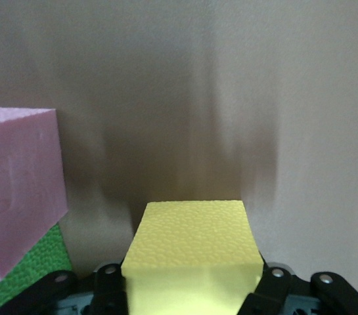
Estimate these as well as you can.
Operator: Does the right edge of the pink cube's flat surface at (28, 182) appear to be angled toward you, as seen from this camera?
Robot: no
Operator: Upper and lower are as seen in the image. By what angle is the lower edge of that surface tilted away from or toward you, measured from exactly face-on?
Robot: away by 5°
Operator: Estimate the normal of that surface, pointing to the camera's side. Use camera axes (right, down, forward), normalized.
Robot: [1.00, 0.03, -0.04]
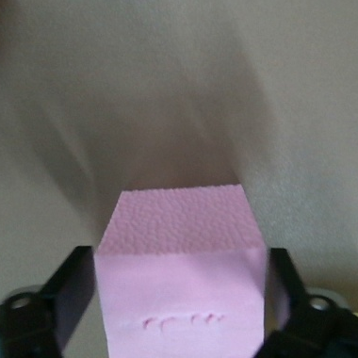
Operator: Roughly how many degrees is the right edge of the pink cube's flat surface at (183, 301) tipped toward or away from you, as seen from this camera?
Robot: 0°
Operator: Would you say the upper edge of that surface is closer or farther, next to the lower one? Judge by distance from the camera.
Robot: closer
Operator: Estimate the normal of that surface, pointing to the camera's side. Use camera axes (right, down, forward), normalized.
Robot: [-0.01, 0.35, -0.94]
